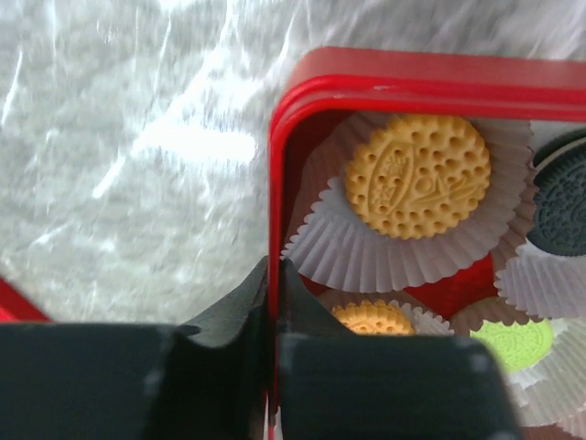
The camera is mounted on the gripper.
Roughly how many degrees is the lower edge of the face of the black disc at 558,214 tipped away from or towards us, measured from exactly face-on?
Away by 35 deg.
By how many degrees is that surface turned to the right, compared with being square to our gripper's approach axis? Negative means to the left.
-5
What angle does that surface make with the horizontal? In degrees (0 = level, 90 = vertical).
1 deg.
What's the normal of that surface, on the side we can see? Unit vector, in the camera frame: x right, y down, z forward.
(-0.10, 0.52, -0.85)
